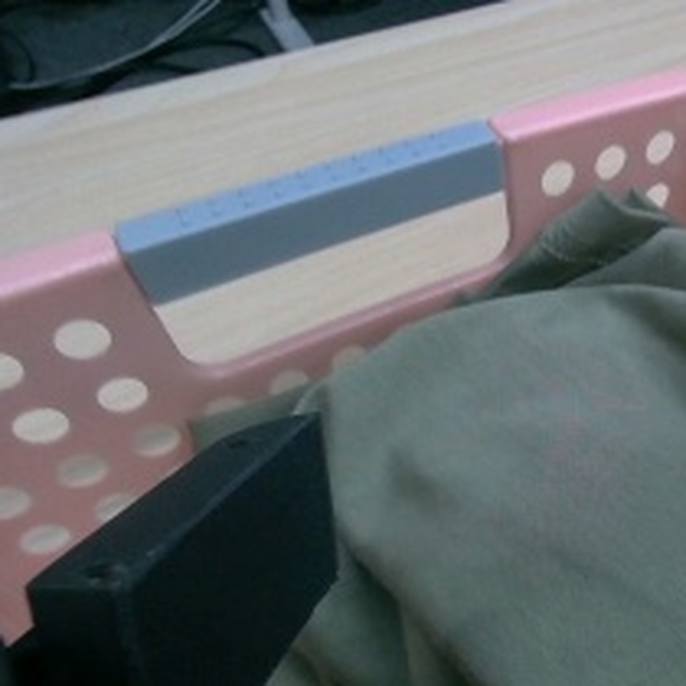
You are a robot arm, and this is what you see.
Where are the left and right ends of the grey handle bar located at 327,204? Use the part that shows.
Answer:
130,269 and 501,148
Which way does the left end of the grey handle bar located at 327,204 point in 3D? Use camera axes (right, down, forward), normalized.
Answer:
(-0.92, 0.40, -0.06)
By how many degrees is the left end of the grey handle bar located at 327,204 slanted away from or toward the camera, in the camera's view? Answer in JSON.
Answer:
{"direction": "toward", "degrees": 7}
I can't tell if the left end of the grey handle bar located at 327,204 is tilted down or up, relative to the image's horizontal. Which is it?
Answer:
Down.
